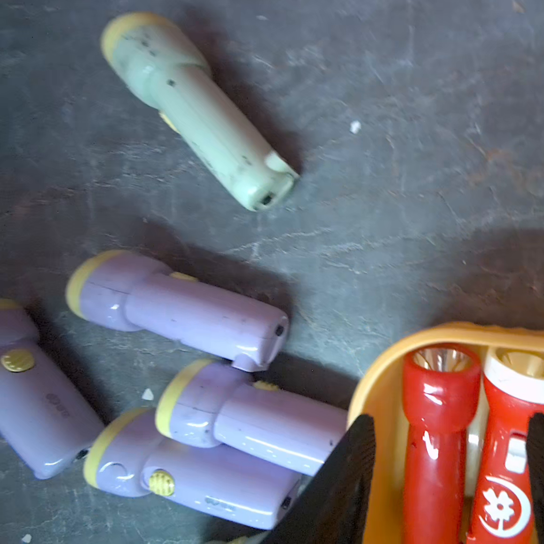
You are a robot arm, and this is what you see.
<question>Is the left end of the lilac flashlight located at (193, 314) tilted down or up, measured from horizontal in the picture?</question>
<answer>Up</answer>
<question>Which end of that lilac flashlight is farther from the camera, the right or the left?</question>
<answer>Left</answer>
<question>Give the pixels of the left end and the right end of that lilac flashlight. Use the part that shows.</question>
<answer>(76, 270) and (281, 347)</answer>
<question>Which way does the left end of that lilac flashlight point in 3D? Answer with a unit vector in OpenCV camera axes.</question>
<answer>[-0.82, -0.32, 0.48]</answer>
